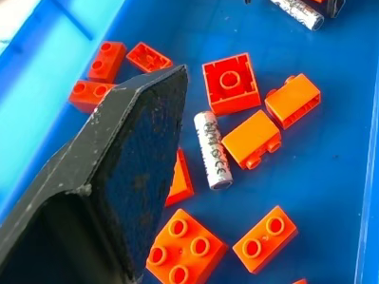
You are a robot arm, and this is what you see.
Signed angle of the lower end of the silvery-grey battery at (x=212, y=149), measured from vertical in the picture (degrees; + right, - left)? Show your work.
Ends: lower (x=222, y=189); upper (x=203, y=111)
Result: 14
